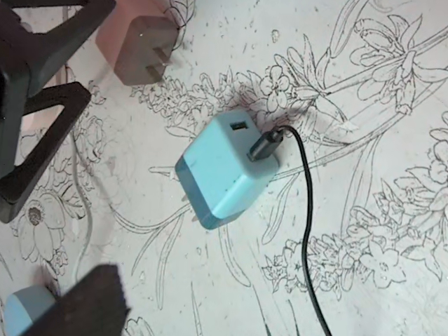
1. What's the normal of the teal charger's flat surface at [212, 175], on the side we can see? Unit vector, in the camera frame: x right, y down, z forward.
[-0.70, 0.16, -0.69]
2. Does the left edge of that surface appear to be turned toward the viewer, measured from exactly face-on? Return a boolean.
False
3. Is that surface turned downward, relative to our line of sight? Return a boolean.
True
